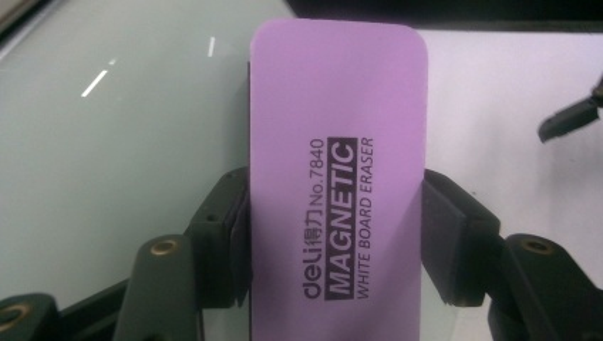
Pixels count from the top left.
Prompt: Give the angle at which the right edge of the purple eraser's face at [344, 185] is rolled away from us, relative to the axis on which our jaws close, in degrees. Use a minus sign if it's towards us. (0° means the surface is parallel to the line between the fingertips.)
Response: 5

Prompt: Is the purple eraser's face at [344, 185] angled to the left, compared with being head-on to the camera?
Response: No.

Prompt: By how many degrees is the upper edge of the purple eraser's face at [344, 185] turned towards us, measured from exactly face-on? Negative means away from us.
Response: 5

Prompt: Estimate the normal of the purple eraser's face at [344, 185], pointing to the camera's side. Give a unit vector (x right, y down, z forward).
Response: x=0.08, y=0.03, z=-1.00

